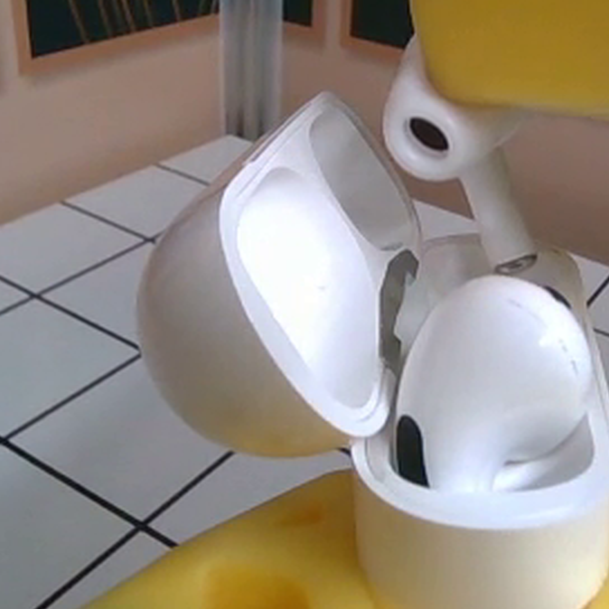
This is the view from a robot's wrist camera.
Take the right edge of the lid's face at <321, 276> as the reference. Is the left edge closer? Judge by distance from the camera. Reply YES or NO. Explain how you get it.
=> Normal (right, down, forward): (0.80, -0.45, -0.39)
Result: YES
